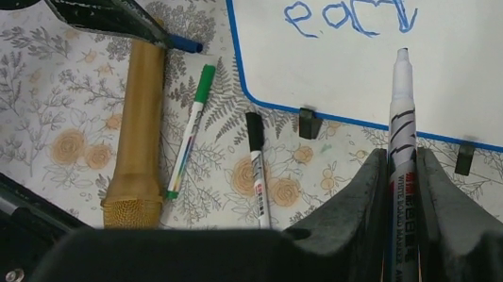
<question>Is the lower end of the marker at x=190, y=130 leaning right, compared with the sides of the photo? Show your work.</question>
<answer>Ends: lower x=170, y=199; upper x=210, y=64
Result: no</answer>
